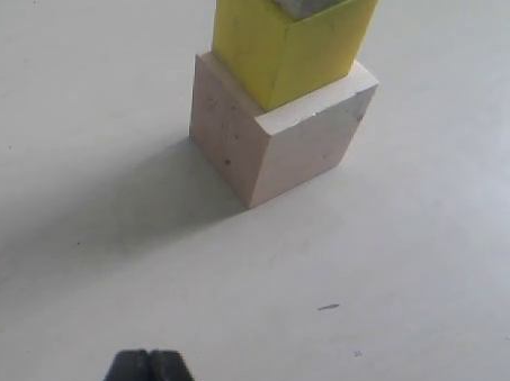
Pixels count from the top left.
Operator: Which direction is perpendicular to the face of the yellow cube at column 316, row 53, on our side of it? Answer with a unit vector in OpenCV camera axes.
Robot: (0.55, 0.72, -0.42)
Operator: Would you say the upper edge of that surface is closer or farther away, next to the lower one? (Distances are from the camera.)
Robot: closer
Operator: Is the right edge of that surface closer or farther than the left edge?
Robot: farther
